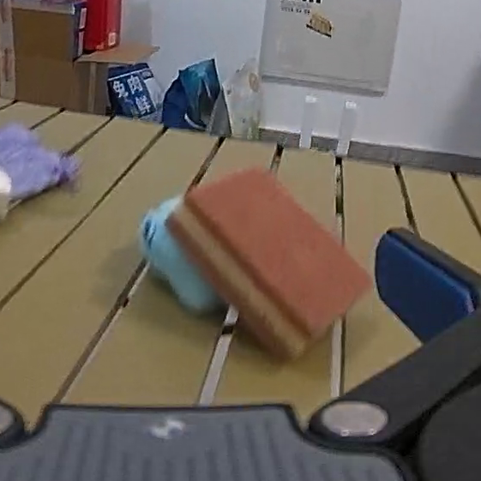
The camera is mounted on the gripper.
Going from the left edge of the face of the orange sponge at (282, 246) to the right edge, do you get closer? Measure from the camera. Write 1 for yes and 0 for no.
0

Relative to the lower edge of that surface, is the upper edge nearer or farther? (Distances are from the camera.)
Farther

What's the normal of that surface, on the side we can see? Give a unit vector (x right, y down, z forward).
(0.46, -0.58, -0.67)

